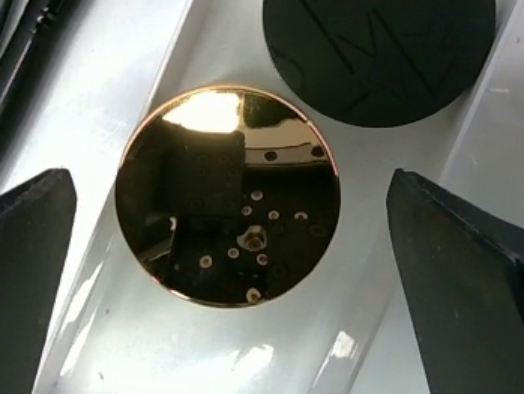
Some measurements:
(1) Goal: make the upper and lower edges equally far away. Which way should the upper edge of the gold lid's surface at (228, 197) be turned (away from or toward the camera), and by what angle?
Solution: turn it 13° away from the camera
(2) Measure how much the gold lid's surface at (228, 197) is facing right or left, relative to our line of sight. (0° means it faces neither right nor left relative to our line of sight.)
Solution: 5° left
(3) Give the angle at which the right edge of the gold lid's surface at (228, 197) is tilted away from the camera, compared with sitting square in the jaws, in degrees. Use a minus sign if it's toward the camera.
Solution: -4
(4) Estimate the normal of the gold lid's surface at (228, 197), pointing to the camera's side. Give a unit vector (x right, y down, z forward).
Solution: (-0.04, 0.23, -0.97)
